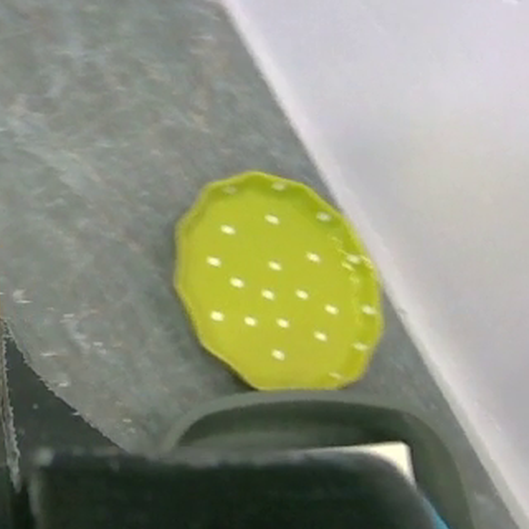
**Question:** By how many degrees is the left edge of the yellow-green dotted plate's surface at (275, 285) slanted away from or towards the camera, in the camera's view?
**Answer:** towards the camera by 37°

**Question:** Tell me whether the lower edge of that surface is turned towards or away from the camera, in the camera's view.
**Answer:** towards the camera

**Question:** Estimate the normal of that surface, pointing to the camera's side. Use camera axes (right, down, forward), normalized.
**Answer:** [0.57, -0.31, -0.76]

